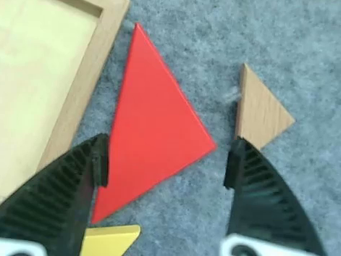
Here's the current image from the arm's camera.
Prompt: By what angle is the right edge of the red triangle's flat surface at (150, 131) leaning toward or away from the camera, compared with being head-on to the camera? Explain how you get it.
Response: Normal (right, down, forward): (0.08, 0.16, -0.98)
Result: Away by 2 degrees.

